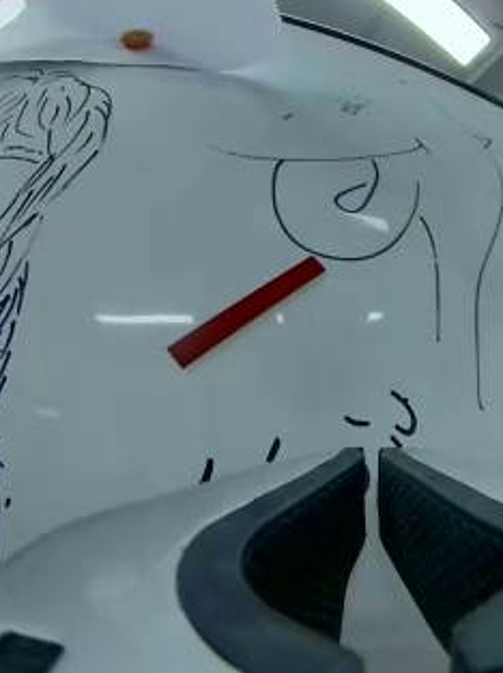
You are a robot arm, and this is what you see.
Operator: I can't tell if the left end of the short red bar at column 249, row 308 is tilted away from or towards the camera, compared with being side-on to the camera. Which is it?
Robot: Towards the camera.
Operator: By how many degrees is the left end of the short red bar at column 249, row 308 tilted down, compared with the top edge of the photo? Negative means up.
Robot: 34
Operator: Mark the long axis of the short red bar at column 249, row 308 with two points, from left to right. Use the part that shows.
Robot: column 175, row 358 and column 320, row 261
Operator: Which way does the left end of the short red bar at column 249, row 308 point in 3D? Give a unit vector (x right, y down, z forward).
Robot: (-0.77, 0.56, -0.30)
